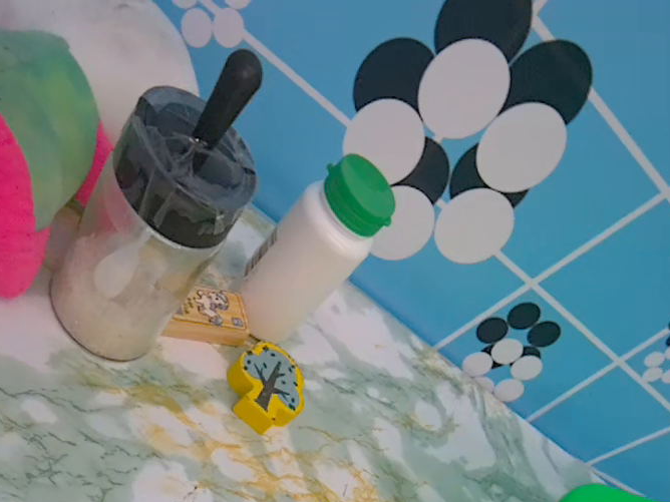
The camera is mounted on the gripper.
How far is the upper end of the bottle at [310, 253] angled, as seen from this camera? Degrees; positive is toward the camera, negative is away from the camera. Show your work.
Ends: upper [375, 167]; lower [251, 331]
Axis, lower to upper (right, down, forward): x=0.60, y=-0.68, z=-0.42
Result: 27
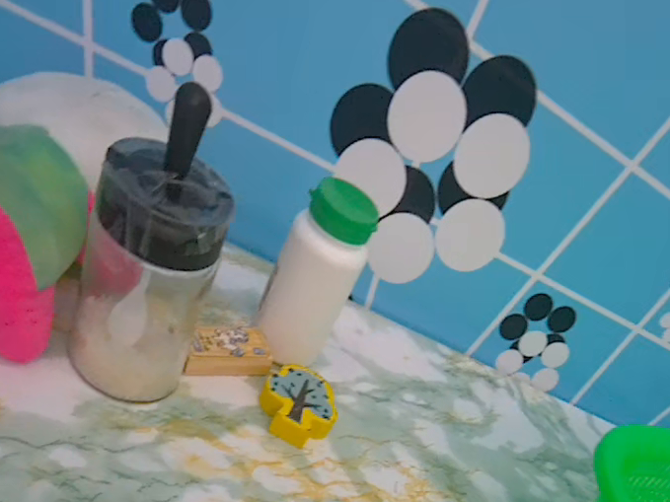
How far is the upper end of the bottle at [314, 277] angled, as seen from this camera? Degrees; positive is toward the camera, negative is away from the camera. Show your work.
Ends: upper [353, 184]; lower [279, 362]
Axis, lower to upper (right, down, forward): x=0.40, y=-0.83, z=-0.40
Result: 26
